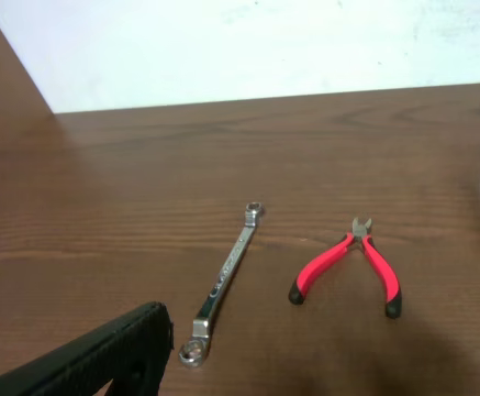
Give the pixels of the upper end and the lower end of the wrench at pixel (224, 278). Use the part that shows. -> (259, 203) and (184, 365)
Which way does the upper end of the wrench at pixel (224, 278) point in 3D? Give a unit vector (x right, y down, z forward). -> [0.32, -0.61, 0.72]
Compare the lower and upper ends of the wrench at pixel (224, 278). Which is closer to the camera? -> lower
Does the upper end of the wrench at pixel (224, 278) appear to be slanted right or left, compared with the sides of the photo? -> right
